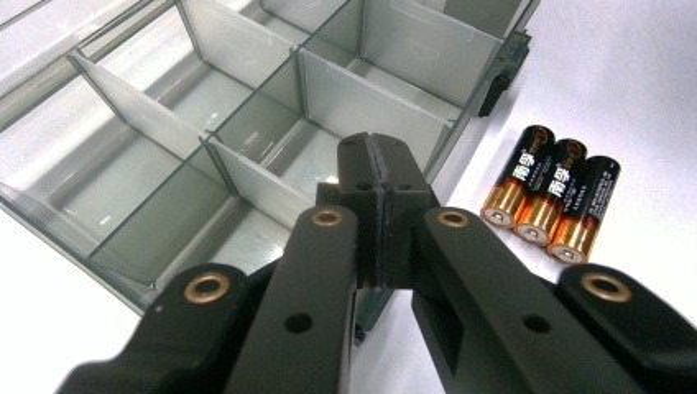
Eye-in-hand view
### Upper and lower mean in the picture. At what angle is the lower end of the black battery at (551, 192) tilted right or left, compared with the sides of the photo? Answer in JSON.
{"direction": "left", "degrees": 24}

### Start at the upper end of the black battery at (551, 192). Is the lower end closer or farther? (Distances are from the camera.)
closer

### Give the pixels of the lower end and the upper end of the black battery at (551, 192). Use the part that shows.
(529, 241) and (575, 140)

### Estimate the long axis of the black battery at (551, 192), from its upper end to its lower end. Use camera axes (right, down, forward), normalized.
x=-0.54, y=0.78, z=-0.32

